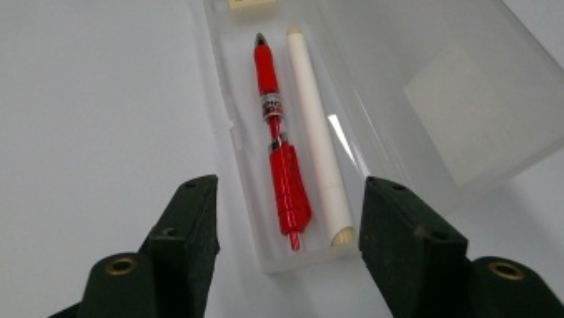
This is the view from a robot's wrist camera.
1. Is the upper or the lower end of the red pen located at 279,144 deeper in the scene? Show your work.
Ends: lower 301,249; upper 257,34
Axis, upper to lower (right, down, forward): x=0.17, y=0.84, z=-0.51
Result: Upper.
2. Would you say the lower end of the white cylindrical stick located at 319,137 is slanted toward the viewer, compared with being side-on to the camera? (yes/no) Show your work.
Ends: lower 344,244; upper 292,27
Axis, upper to lower (right, down, forward): x=0.15, y=0.84, z=-0.52
Result: Yes.
